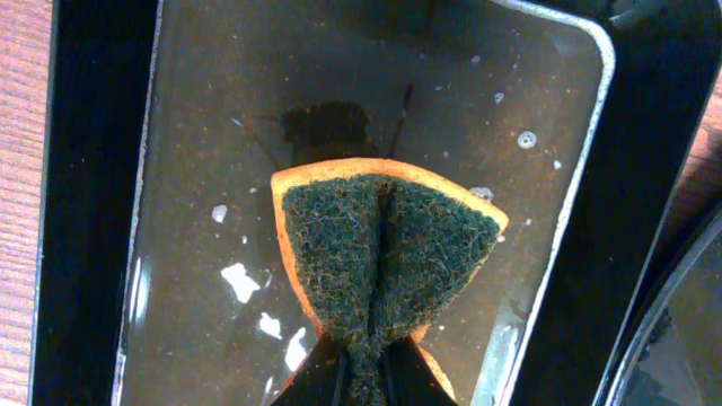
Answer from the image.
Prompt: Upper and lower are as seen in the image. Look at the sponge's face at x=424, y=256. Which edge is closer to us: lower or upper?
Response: The lower edge

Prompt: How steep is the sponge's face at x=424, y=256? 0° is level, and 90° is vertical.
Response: 29°

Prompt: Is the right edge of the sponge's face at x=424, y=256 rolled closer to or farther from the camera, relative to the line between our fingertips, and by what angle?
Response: 5° farther from the camera

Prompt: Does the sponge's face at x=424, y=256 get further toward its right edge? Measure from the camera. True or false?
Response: True

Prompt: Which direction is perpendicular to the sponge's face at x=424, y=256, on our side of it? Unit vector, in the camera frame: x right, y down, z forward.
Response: [0.07, -0.31, -0.95]

